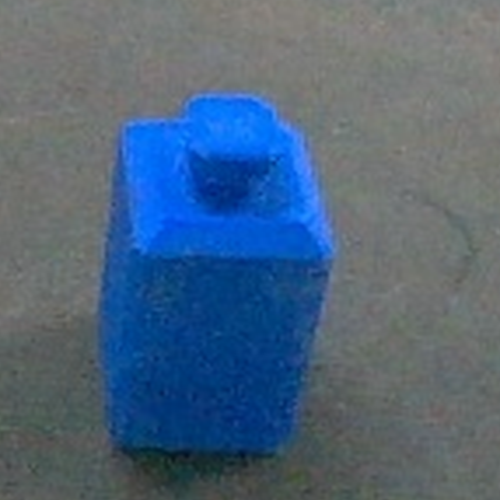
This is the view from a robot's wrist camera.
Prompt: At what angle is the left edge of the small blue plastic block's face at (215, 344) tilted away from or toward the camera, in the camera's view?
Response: 9 degrees toward.

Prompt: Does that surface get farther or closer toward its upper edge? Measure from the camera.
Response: Closer.

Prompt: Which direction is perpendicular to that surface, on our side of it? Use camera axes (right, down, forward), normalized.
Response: x=0.13, y=0.71, z=-0.69

